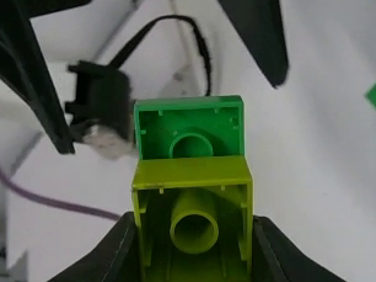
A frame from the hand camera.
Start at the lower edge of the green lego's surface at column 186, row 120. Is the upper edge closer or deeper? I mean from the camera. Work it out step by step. Normal (right, down, forward): [-0.05, 0.32, -0.95]
Result: Closer
